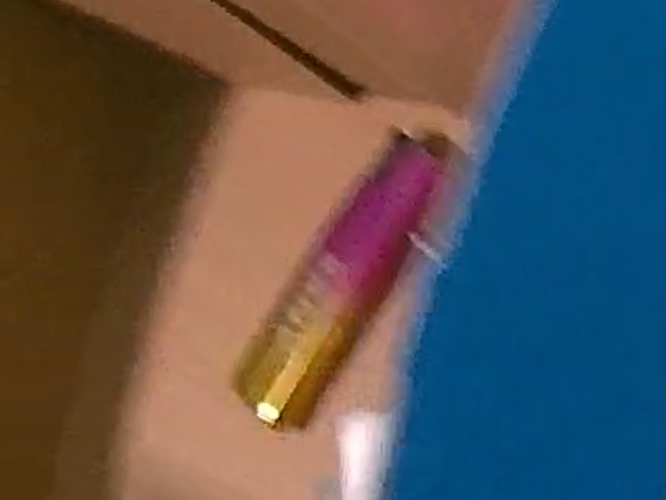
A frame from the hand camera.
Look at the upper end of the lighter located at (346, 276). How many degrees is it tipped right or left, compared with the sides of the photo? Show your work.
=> Ends: upper (440, 134); lower (261, 423)
Result: 32° right
